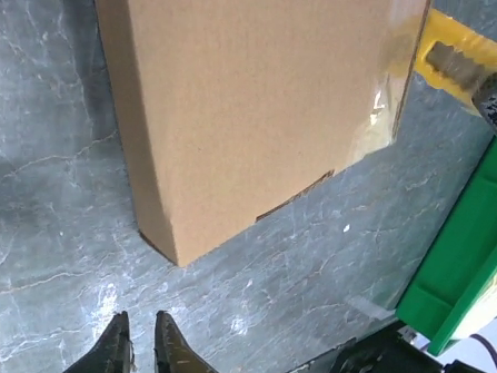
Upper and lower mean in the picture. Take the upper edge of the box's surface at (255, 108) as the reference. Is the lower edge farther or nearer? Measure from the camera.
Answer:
Farther
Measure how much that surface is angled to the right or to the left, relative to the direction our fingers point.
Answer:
Right by 33 degrees
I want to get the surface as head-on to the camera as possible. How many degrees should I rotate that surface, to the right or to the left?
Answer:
Turn it left by 46 degrees
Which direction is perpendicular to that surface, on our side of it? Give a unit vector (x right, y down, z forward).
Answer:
x=0.68, y=0.38, z=-0.62
